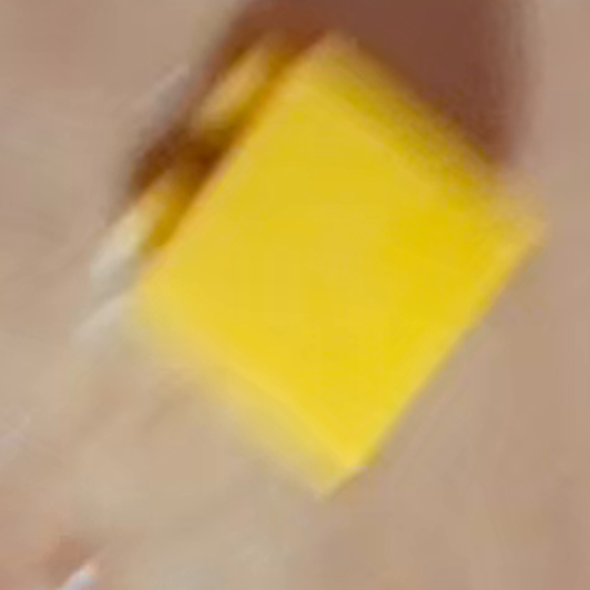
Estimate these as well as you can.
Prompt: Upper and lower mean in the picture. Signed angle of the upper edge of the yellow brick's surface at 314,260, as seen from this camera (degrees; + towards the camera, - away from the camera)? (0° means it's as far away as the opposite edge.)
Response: 2

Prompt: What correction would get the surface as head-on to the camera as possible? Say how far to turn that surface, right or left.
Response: 0 deg

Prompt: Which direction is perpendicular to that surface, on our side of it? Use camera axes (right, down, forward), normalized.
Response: x=-0.02, y=0.05, z=-1.00

